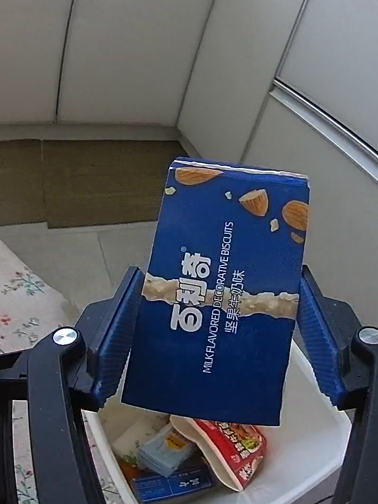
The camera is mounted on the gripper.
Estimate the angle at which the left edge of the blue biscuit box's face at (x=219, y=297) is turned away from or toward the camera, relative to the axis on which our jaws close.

0°.

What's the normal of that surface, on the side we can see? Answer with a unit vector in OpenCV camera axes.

[-0.08, -0.19, -0.98]

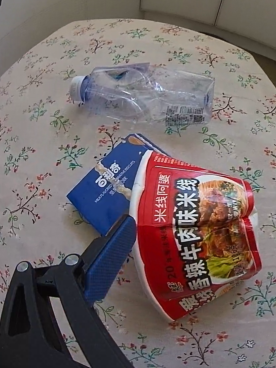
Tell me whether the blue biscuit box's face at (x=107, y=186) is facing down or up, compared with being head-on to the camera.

Up.

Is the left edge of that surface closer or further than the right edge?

Further.

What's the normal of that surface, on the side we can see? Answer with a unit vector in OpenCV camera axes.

[-0.10, -0.38, -0.92]

